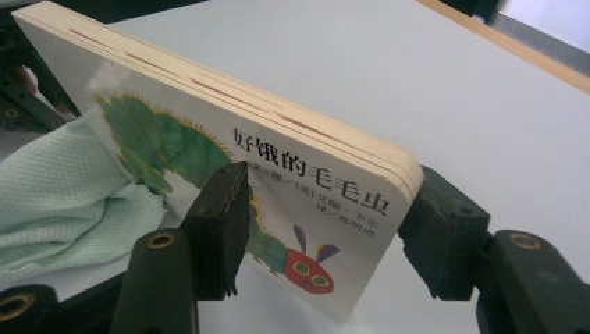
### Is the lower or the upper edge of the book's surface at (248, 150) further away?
lower

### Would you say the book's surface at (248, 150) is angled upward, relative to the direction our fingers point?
no

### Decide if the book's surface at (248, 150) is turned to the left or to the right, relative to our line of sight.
left

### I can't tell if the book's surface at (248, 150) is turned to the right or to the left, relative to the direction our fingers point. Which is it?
left

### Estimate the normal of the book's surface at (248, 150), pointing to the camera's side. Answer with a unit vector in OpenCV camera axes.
(-0.50, 0.63, -0.60)

